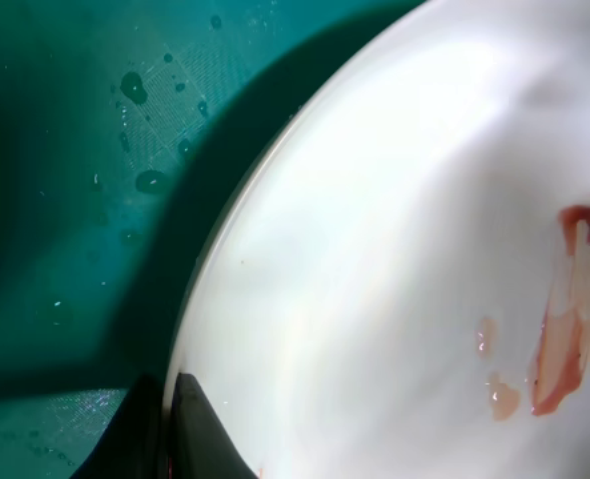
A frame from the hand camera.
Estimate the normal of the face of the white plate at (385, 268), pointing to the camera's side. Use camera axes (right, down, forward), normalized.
x=0.52, y=0.24, z=-0.82
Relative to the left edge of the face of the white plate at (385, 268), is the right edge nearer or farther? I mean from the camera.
Farther.
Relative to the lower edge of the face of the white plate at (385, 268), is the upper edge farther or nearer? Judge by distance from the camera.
Nearer.
